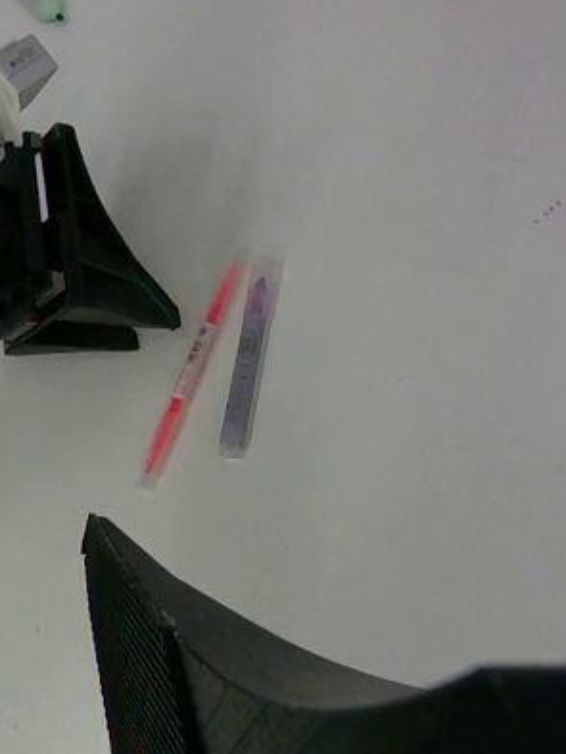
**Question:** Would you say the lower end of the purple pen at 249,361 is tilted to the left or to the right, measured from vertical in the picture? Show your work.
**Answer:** Ends: lower 231,458; upper 267,261
Result: to the left

